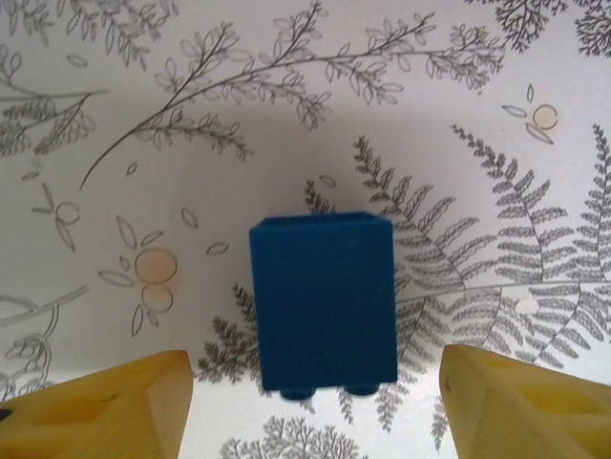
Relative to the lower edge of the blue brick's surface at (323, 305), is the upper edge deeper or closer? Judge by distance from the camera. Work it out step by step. Normal (right, down, forward): (0.01, 0.14, -0.99)
Result: closer
